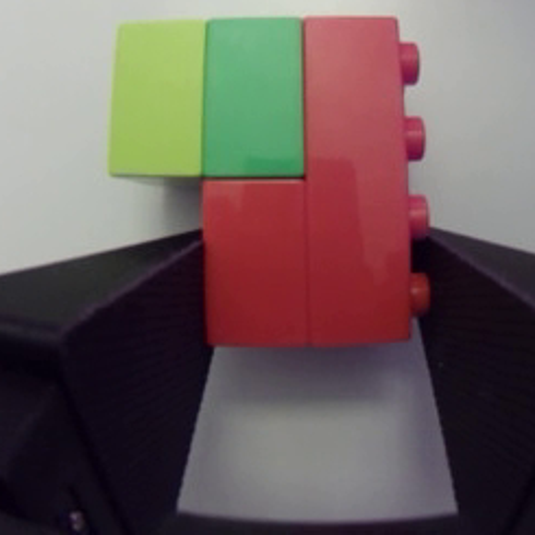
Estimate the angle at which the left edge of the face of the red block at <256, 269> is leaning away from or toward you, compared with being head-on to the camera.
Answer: Away by 7 degrees
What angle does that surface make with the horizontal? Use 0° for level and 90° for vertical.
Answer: 3 degrees
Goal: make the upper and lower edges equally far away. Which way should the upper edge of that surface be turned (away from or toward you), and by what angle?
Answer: Turn it away from me by 7 degrees
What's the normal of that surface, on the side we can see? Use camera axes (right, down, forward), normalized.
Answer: (-0.10, 0.12, -0.99)
